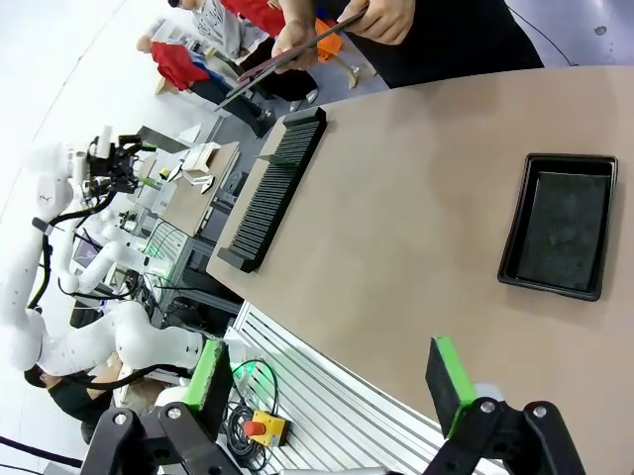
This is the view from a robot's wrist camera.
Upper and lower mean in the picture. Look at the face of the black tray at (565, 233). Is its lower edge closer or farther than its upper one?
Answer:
closer
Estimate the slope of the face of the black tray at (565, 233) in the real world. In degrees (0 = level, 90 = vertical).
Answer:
1°
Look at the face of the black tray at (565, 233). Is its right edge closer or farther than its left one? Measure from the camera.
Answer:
closer
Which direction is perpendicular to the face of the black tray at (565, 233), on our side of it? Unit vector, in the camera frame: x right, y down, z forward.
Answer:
x=-0.71, y=-0.40, z=-0.57
